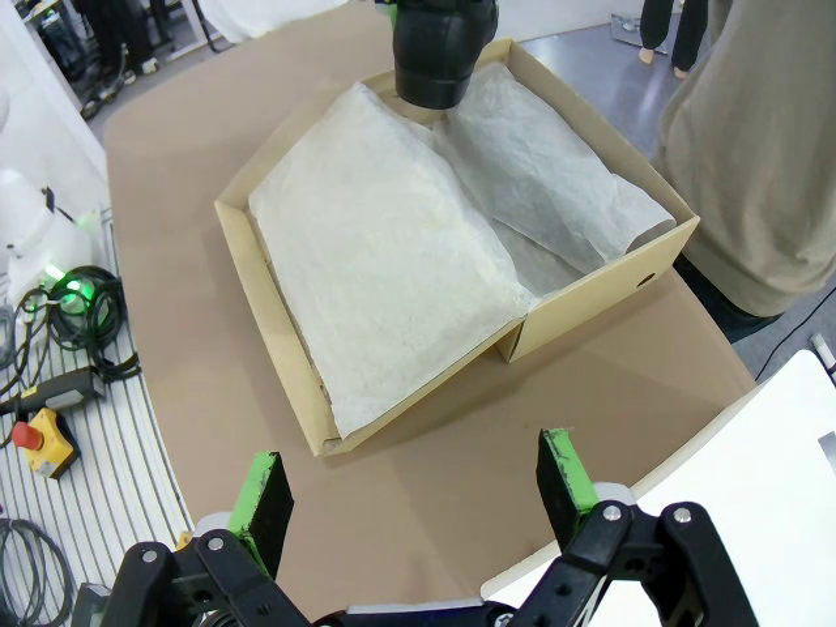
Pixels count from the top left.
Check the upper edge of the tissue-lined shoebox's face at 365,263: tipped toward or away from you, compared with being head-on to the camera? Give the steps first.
Normal (right, down, forward): [-0.55, -0.08, -0.83]
Result: Away from me
